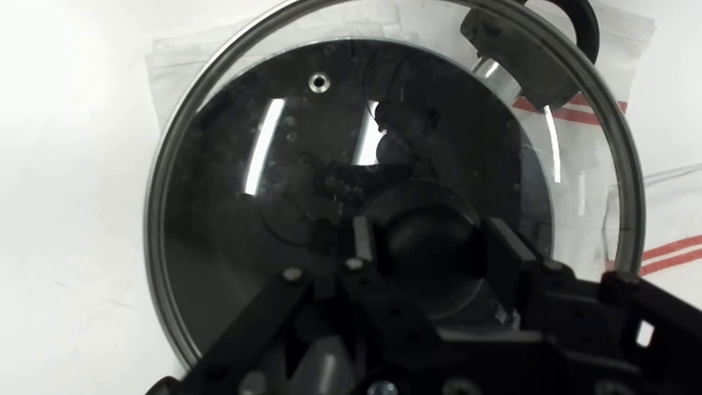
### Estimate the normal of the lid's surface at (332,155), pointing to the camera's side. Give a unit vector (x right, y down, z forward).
(0.06, 0.07, -1.00)

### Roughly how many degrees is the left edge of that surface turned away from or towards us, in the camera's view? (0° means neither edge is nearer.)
towards us by 1 degree

